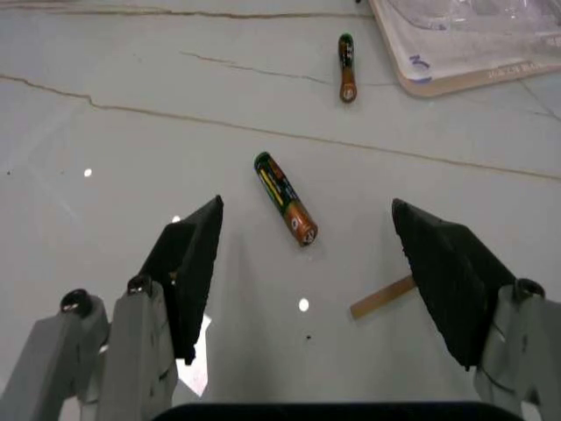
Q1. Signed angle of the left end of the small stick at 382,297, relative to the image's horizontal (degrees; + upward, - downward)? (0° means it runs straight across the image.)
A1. -29

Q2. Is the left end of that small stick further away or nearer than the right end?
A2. Nearer.

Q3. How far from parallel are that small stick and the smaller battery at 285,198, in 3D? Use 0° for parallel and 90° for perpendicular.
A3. 79 degrees.

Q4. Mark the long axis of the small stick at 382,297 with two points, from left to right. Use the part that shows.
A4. 351,314 and 413,280

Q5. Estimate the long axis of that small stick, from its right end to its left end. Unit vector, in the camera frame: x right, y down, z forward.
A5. x=-0.93, y=0.33, z=-0.13

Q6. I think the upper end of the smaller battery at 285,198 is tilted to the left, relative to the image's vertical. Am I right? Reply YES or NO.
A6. YES

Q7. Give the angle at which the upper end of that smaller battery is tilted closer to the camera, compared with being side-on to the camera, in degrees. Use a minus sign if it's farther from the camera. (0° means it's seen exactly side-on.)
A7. -33

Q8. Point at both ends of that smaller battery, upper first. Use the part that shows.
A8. 258,154 and 312,241

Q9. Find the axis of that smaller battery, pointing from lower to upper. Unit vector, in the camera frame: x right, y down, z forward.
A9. x=-0.52, y=-0.67, z=0.53

